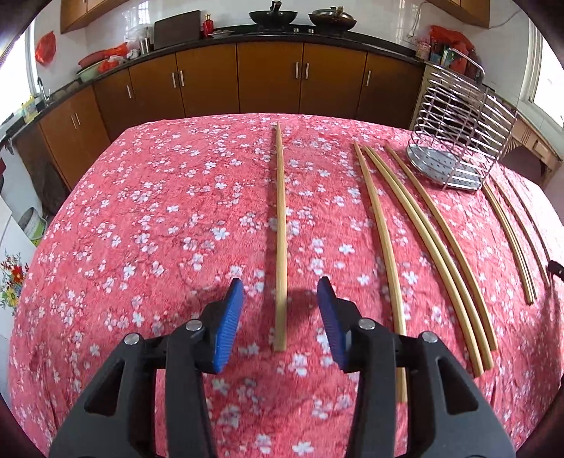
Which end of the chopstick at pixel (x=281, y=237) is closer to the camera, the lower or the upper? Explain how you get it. Ends: lower (x=282, y=351); upper (x=280, y=122)
Axis, upper to lower (right, down, forward): [0.01, 0.78, -0.62]
Result: Lower
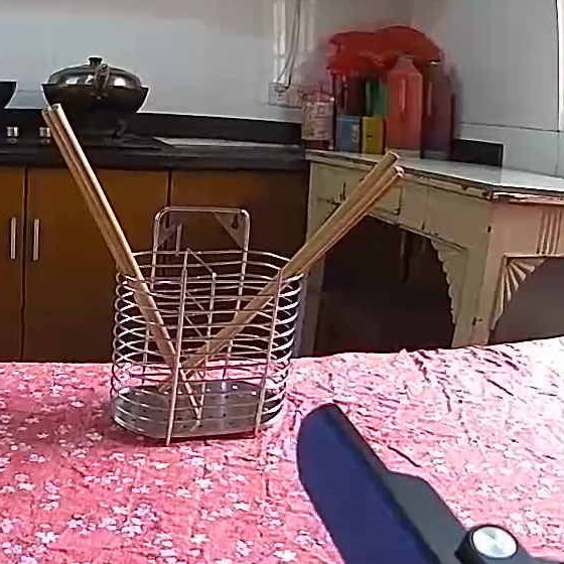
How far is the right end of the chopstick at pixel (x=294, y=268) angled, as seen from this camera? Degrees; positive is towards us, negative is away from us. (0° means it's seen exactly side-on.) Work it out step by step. Ends: right (x=399, y=158); left (x=183, y=373)
Axis, left to right (right, down, forward): [0.71, -0.67, -0.21]
Result: 11
